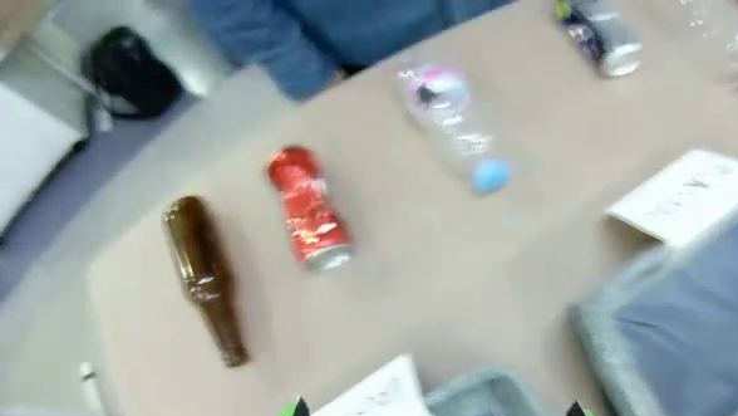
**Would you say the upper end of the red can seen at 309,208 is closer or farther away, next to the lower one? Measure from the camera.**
farther away

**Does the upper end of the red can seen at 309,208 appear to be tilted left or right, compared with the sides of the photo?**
left

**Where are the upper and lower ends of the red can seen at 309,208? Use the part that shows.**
286,147 and 332,268

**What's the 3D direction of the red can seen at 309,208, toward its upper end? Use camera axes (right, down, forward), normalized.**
x=-0.36, y=-0.85, z=0.39

